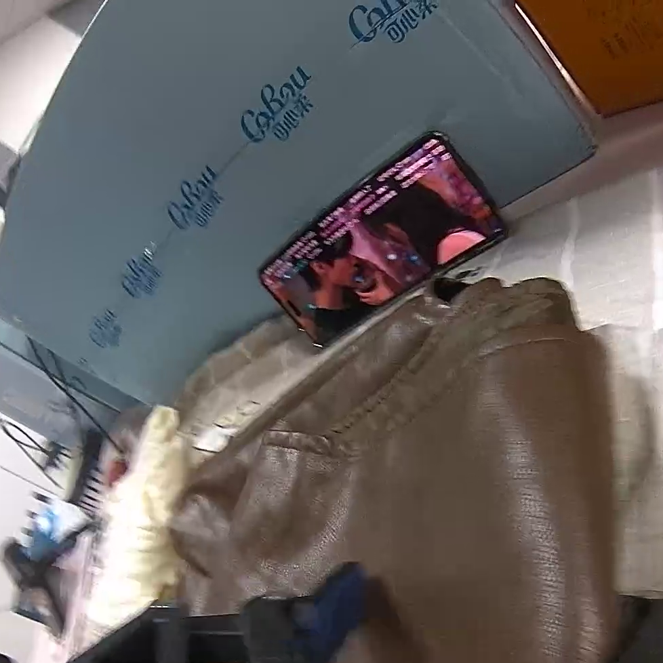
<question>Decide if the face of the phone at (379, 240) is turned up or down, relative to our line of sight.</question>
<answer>down</answer>
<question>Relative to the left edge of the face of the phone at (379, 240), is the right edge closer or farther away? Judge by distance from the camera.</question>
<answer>closer</answer>
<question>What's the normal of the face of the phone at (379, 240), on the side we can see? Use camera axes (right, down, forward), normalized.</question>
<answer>x=-0.41, y=0.43, z=-0.80</answer>
